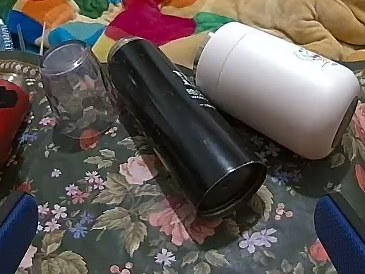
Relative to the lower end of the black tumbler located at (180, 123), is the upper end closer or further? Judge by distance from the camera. further
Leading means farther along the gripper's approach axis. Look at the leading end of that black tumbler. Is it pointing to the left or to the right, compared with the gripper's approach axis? to the left
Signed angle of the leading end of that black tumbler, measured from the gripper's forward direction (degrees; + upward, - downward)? 26
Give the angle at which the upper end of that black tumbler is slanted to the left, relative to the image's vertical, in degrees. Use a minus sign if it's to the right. 37
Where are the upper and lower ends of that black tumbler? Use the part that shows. (119, 40) and (241, 205)
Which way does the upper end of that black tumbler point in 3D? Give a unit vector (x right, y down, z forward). (-0.47, -0.65, 0.59)
